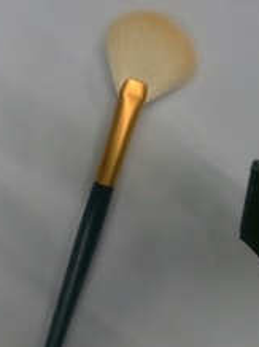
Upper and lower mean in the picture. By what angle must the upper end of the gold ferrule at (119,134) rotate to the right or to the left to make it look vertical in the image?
turn it 17 degrees to the left
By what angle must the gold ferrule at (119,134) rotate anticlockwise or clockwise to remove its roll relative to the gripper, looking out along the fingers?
turn it 16 degrees anticlockwise
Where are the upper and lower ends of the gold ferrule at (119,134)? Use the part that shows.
(136,80) and (104,185)
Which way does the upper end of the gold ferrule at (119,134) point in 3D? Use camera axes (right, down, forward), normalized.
x=0.30, y=-0.95, z=-0.10
